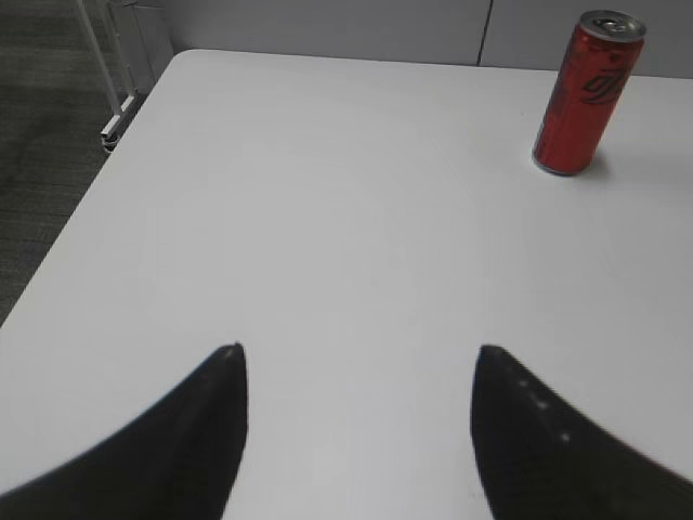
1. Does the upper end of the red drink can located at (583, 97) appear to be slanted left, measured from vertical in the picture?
no
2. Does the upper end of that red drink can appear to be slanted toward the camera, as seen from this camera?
yes
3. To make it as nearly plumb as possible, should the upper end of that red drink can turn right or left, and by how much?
turn it right by 2°
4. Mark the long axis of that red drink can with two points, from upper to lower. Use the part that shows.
(612, 11) and (557, 174)
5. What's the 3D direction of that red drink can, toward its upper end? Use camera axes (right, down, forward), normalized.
(-0.05, -0.63, -0.77)
